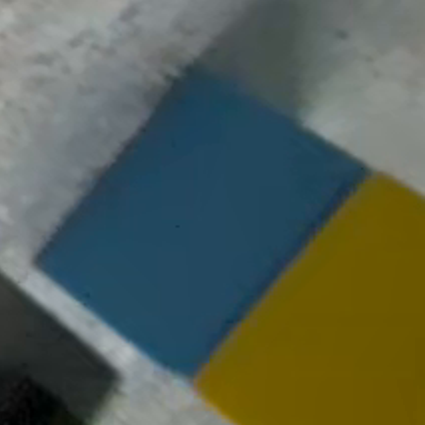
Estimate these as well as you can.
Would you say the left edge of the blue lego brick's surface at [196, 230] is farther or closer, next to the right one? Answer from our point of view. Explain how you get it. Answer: Normal (right, down, forward): x=-0.29, y=-0.21, z=-0.93
Result: Farther
